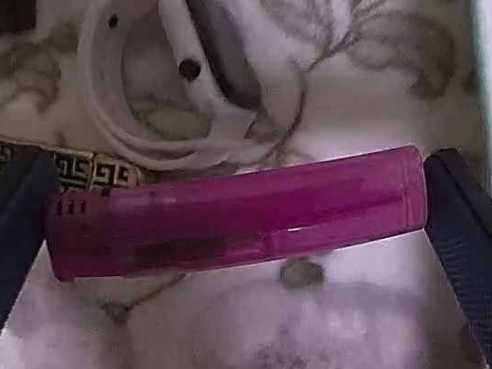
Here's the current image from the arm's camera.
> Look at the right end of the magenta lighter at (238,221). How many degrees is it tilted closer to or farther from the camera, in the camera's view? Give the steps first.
Ends: right (426,180); left (47,244)
Axis, left to right (right, down, forward): (0.98, -0.17, 0.04)
Result: farther from the camera by 1°
